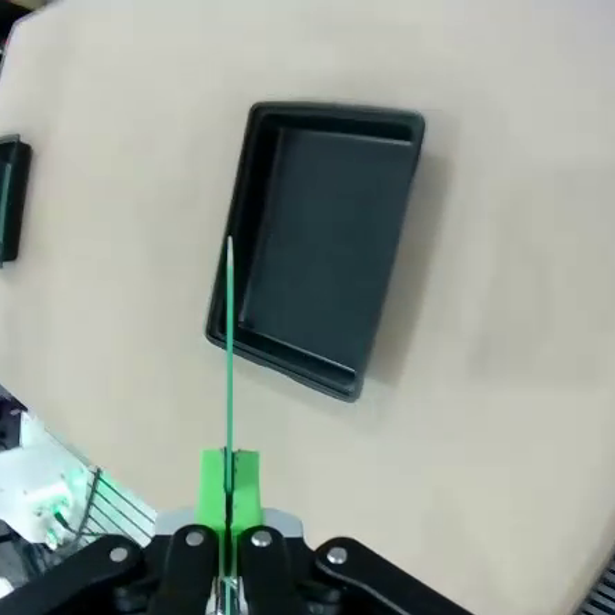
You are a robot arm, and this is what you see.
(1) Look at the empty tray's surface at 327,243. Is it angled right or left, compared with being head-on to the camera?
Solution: Left.
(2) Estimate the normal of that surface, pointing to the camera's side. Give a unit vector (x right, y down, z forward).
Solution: x=-0.50, y=-0.01, z=-0.86
